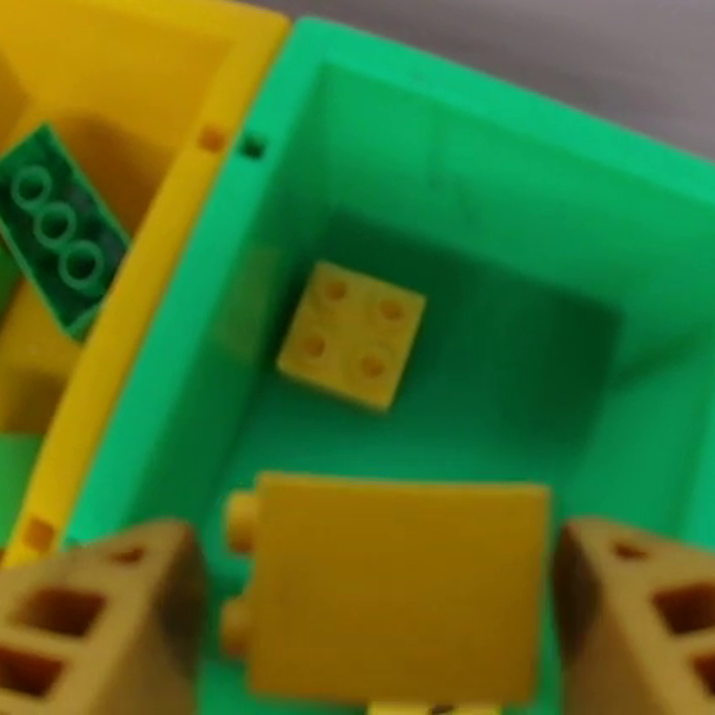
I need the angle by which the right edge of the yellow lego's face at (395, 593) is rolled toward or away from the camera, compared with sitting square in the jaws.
1 degree toward the camera
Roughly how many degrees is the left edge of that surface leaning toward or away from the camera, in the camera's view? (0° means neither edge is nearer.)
1 degree away from the camera
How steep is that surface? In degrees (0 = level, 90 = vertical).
5 degrees
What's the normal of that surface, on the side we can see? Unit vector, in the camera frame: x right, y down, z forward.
(-0.06, -0.13, -0.99)
